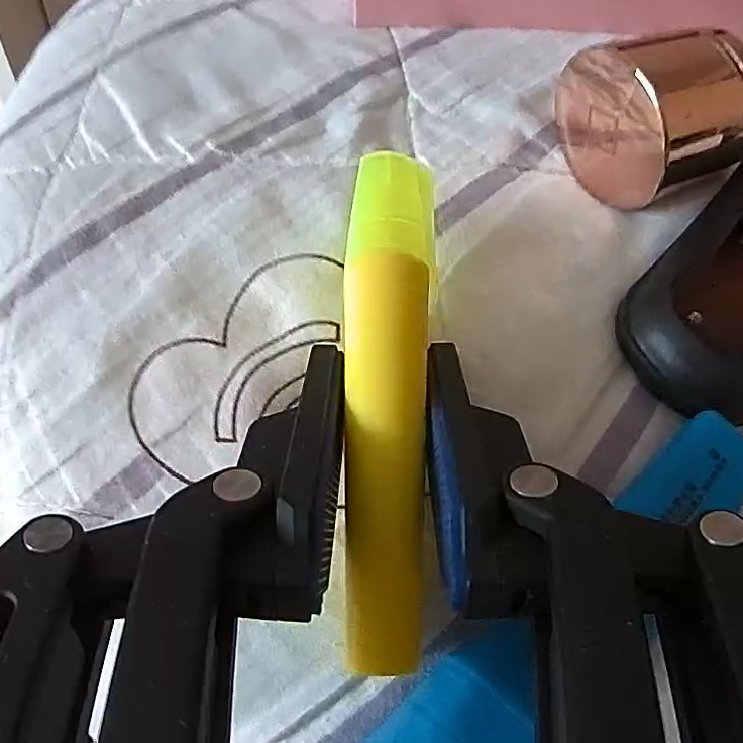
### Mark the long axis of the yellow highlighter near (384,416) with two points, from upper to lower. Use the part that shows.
(392,152) and (374,675)

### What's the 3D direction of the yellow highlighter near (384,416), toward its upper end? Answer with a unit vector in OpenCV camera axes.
(0.04, -0.99, 0.16)

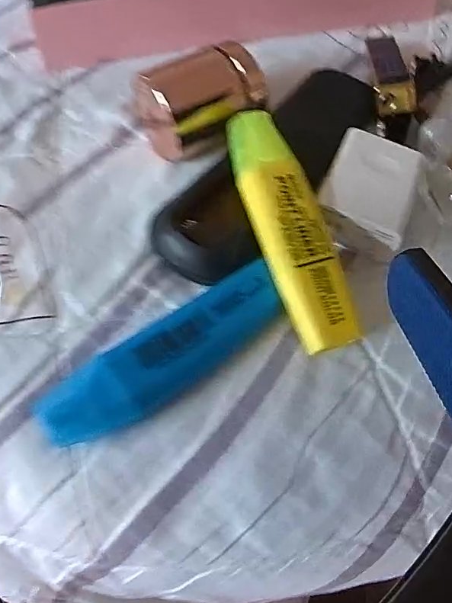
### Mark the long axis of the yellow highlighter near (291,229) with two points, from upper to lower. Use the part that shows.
(244,111) and (336,348)

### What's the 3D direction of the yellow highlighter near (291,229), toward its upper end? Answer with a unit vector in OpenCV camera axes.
(-0.28, -0.93, 0.23)

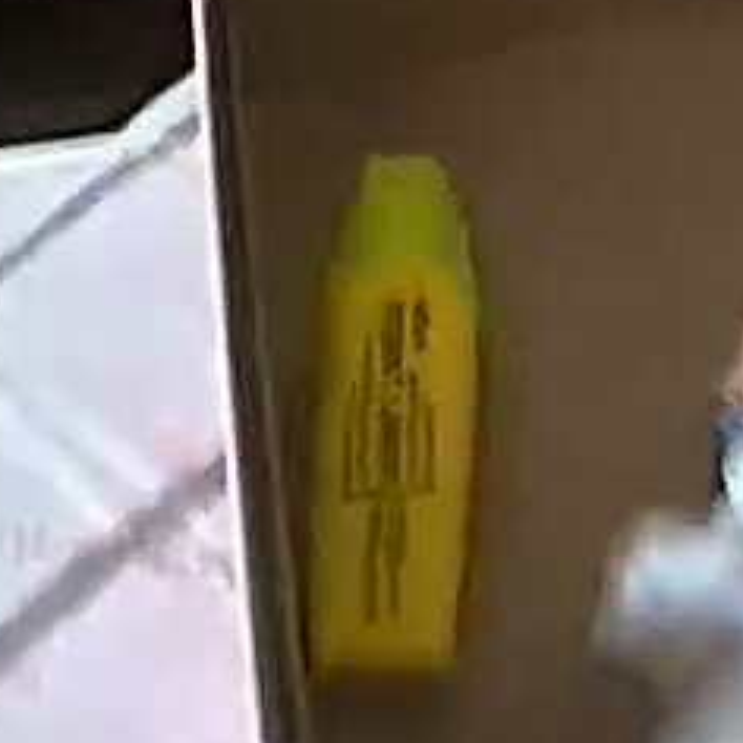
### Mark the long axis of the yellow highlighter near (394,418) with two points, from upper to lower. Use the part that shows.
(407,155) and (379,681)

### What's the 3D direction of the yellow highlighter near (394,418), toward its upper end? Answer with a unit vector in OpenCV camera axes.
(0.05, -0.80, 0.60)

